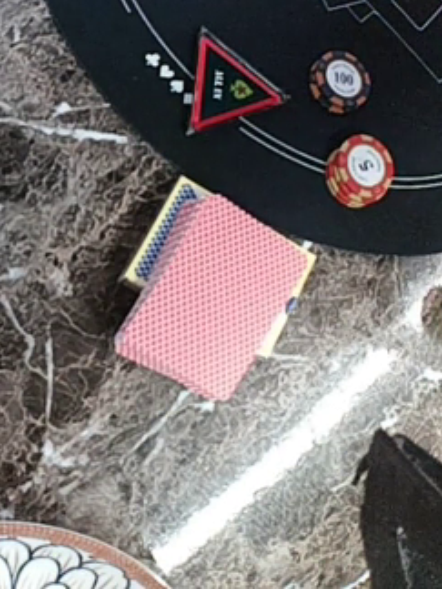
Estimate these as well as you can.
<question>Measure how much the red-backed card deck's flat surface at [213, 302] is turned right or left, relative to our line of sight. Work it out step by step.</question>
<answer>Normal (right, down, forward): (0.26, -0.05, -0.96)
Result: right by 15°</answer>
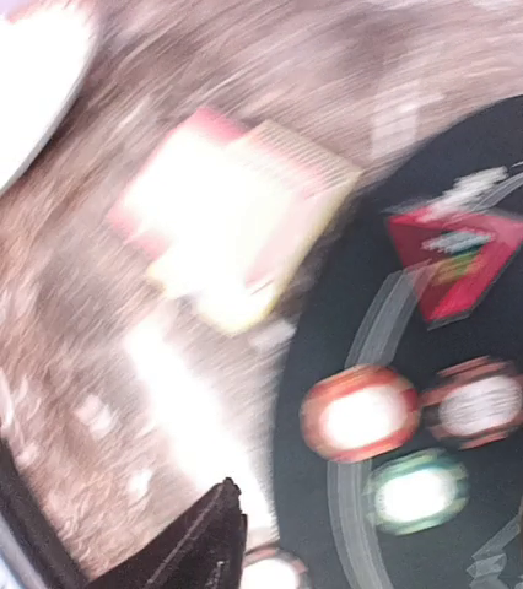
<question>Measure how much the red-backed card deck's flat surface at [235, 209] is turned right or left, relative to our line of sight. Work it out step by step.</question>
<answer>Normal (right, down, forward): (-0.11, 0.05, -0.99)
Result: left by 10°</answer>
